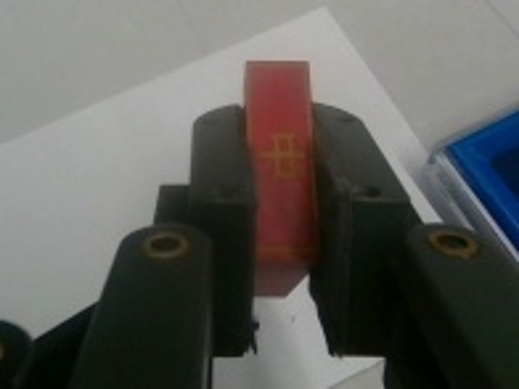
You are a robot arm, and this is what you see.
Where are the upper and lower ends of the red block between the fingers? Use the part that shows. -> (277, 61) and (291, 295)
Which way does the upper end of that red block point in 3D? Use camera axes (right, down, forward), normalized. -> x=-0.03, y=-0.94, z=0.33
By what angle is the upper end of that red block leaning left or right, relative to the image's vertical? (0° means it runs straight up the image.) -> left by 3°
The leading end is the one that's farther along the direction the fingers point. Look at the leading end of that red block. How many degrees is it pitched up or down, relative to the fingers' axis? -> up by 45°
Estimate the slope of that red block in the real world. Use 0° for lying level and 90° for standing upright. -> 2°
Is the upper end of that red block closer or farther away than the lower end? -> farther away
